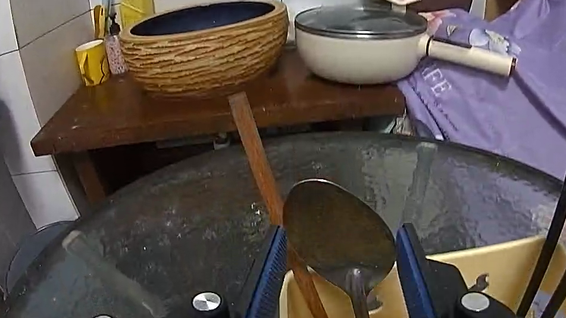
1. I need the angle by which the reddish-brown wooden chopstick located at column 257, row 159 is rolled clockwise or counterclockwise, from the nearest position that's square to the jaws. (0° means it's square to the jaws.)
17 deg counterclockwise
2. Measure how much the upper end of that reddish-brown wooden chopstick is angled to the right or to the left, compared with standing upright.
12 deg to the left
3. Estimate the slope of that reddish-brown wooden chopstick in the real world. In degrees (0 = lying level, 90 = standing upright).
65 deg
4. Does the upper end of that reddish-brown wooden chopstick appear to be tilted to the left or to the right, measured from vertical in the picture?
To the left
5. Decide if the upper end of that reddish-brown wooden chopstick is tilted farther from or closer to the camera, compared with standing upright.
Farther from the camera
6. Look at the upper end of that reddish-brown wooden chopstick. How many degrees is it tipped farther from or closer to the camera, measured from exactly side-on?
11 deg closer to the camera
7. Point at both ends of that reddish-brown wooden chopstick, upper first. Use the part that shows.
column 235, row 93 and column 282, row 223
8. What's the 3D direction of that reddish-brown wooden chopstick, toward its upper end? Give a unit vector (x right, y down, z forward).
x=-0.32, y=-0.92, z=-0.20
